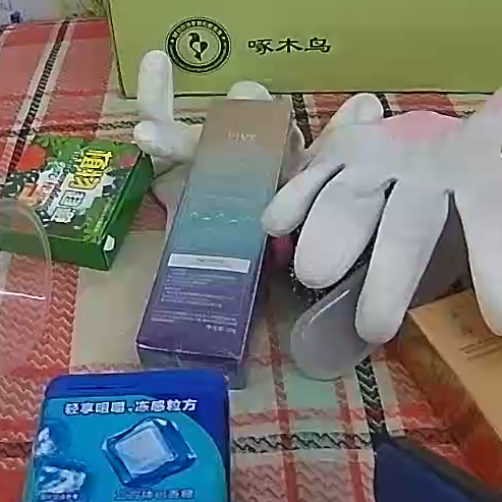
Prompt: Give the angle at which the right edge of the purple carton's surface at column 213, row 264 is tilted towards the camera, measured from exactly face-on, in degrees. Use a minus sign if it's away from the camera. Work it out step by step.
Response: Normal (right, down, forward): [-0.07, -0.66, -0.75]
Result: 8

